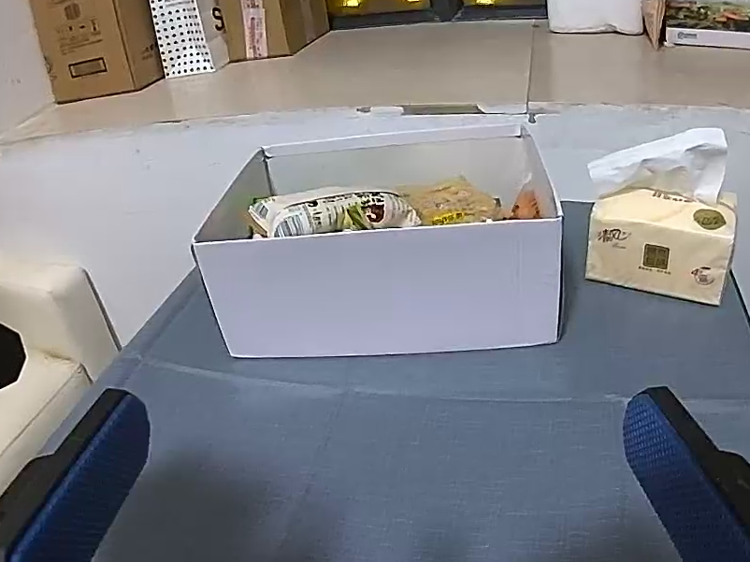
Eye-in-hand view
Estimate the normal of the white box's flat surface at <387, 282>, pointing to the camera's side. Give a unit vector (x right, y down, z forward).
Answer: (-0.09, 0.58, -0.81)
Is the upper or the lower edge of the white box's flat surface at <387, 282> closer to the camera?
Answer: Upper
